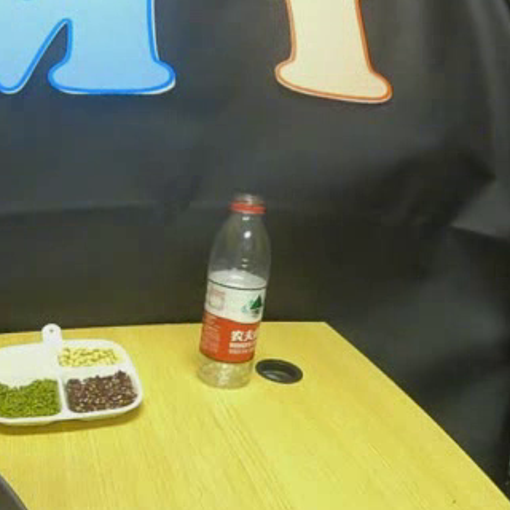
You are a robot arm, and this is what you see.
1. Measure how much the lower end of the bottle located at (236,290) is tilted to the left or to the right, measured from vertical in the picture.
To the left by 8°
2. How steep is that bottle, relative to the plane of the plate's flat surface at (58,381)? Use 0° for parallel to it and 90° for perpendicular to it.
78°
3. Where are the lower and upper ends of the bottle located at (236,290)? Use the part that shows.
(221,387) and (248,194)
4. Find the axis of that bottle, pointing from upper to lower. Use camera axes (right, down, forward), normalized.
(-0.14, 0.99, 0.06)
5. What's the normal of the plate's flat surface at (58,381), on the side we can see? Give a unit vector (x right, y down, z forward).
(0.15, -0.95, -0.27)
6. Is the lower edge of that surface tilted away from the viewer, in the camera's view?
No
